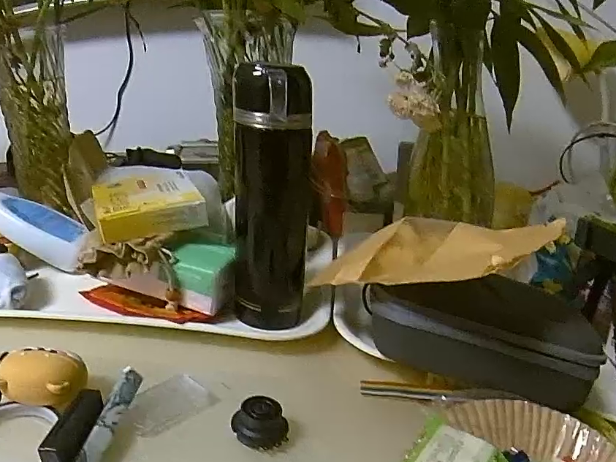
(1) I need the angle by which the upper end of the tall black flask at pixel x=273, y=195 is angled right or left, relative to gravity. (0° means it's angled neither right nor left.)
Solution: right by 2°
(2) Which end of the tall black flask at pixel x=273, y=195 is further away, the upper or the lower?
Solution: lower
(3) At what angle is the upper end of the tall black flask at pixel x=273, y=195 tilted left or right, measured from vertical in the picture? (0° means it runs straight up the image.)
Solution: right by 3°
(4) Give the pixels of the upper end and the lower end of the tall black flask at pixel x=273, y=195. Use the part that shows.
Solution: x=277, y=64 and x=263, y=329
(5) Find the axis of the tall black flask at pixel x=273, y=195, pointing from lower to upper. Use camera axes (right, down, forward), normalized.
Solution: [0.13, -0.92, -0.36]
